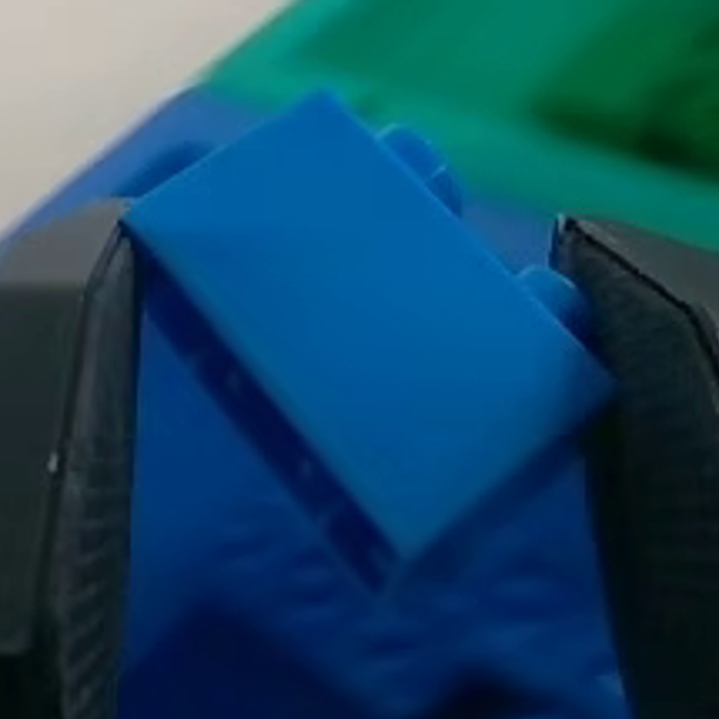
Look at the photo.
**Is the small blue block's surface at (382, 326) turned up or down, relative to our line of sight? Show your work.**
Normal (right, down, forward): [-0.02, -0.55, -0.83]
Result: Up

